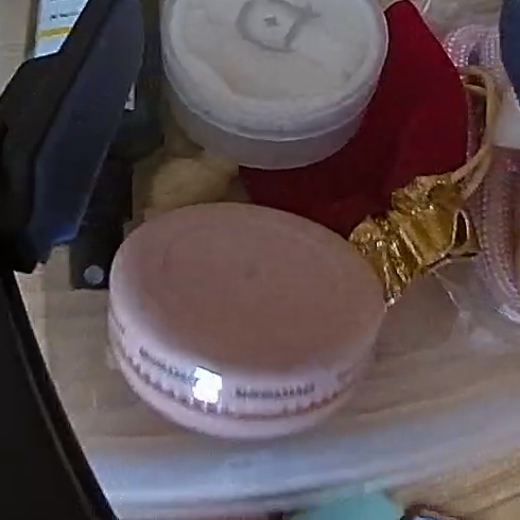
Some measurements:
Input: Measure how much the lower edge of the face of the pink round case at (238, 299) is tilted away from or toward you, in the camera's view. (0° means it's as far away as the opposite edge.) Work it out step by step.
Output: Normal (right, down, forward): (0.01, -0.55, -0.83)
Result: Toward by 30°
